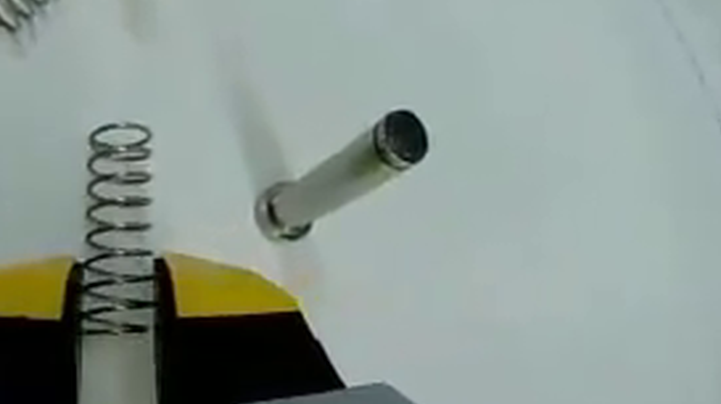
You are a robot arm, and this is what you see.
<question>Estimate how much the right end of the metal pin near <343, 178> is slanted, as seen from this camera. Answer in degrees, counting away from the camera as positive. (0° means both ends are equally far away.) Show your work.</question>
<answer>Ends: right <424, 125>; left <260, 227>
Axis, left to right (right, down, forward): [0.53, -0.26, -0.80]
Result: -56</answer>
